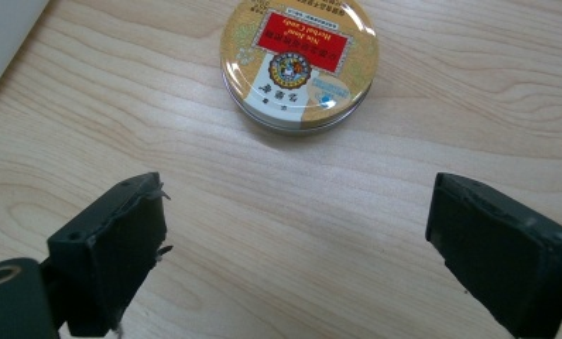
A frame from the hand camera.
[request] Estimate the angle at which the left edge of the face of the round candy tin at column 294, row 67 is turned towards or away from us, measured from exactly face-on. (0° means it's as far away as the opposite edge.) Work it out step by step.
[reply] Normal (right, down, forward): [0.01, -0.20, -0.98]
Result: 3 deg towards
